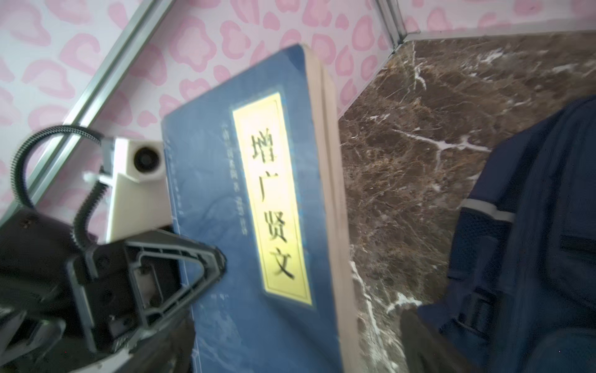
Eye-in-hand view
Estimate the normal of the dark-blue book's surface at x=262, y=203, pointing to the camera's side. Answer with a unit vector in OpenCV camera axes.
x=-0.55, y=0.16, z=-0.82
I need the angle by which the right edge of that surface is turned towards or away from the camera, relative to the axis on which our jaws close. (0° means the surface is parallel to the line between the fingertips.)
34° towards
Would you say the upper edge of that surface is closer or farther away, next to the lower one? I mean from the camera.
closer
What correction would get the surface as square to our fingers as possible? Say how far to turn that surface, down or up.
turn it 15° down
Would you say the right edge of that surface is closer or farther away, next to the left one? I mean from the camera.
closer
